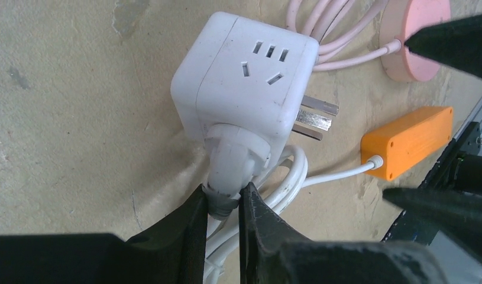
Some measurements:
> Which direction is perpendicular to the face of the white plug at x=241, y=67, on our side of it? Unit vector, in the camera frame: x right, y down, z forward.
x=0.00, y=-0.36, z=-0.93
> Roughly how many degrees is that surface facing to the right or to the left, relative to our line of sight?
0°.
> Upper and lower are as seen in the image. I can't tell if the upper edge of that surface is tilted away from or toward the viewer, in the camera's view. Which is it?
Away from the viewer.
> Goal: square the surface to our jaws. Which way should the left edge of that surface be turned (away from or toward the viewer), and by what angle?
Turn it toward the viewer by 1°.
